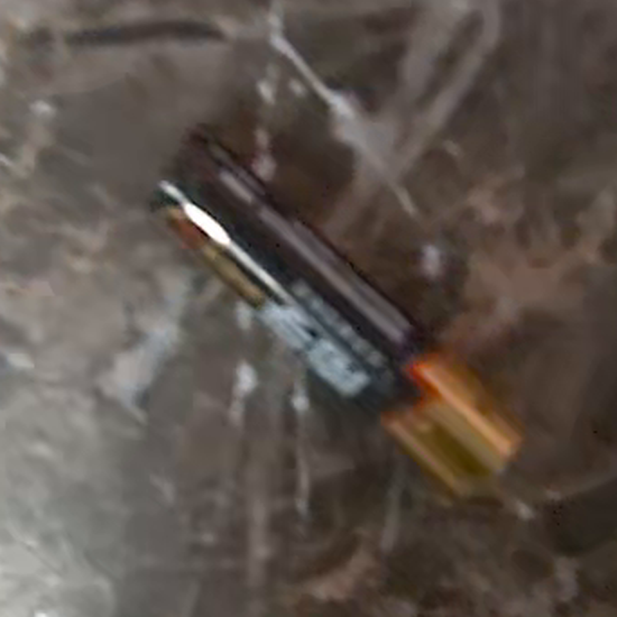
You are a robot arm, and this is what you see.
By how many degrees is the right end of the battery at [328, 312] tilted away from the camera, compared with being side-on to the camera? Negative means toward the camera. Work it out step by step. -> Ends: right [499, 477]; left [168, 159]
Axis, left to right (right, down, forward): x=0.74, y=0.67, z=0.08
Result: 5
